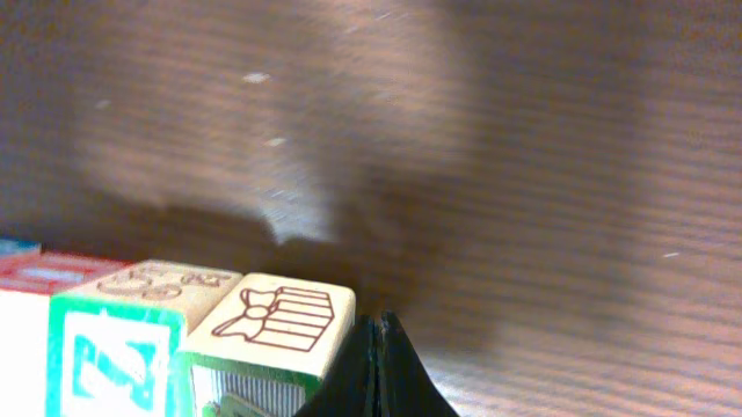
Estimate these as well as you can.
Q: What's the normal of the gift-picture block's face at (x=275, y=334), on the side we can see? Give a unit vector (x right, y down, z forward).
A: [0.10, -0.95, -0.28]
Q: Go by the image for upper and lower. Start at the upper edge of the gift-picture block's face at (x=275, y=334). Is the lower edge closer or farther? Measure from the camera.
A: Closer.
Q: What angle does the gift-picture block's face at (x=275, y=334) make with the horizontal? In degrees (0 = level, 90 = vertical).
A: 79 deg.
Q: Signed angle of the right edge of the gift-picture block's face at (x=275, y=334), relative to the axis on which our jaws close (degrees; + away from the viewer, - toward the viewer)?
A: 5
